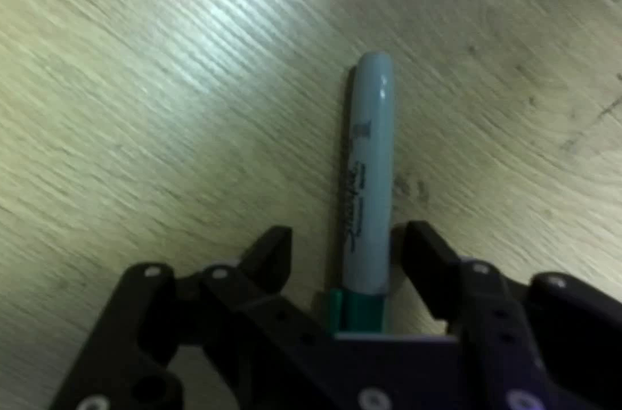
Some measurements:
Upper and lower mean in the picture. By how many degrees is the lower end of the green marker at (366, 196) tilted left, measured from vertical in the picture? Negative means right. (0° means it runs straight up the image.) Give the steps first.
Ends: lower (360, 336); upper (373, 52)
Result: 3
